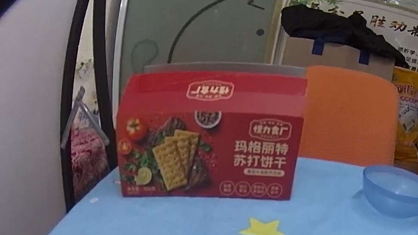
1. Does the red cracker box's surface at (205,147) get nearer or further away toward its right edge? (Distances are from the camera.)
nearer
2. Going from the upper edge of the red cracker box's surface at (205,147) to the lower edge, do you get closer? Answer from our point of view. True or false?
false
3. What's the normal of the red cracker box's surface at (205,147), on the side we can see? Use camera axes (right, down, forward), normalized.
[-0.18, 0.20, -0.96]
